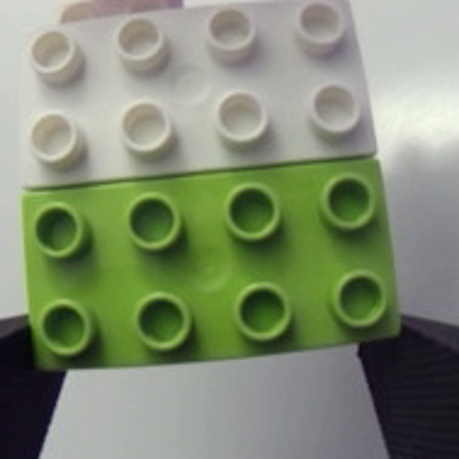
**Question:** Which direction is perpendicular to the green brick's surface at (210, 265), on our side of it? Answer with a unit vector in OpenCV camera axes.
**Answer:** (0.00, -0.10, -1.00)

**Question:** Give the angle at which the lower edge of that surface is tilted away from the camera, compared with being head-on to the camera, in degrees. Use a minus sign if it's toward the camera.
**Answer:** -2

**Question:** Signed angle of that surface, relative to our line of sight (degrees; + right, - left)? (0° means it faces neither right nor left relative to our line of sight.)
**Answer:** -2

